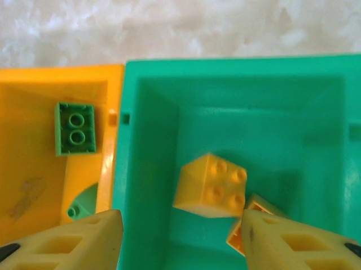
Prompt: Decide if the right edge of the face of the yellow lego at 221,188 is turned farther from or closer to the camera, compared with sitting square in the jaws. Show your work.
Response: Normal (right, down, forward): x=0.27, y=-0.21, z=-0.94
Line between the fingertips: x=1.00, y=0.00, z=0.00
Result: Farther from the camera

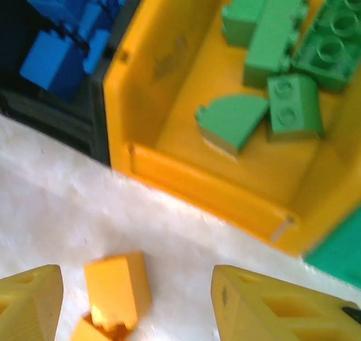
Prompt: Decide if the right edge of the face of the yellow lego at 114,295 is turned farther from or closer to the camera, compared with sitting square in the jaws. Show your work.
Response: Normal (right, down, forward): x=-0.18, y=-0.14, z=-0.97
Line between the fingertips: x=0.99, y=0.00, z=0.16
Result: Closer to the camera

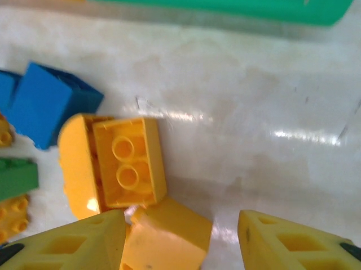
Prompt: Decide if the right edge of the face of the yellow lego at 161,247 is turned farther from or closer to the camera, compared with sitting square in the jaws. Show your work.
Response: Normal (right, down, forward): x=-0.19, y=0.09, z=-0.98
Line between the fingertips: x=1.00, y=0.00, z=0.00
Result: Closer to the camera

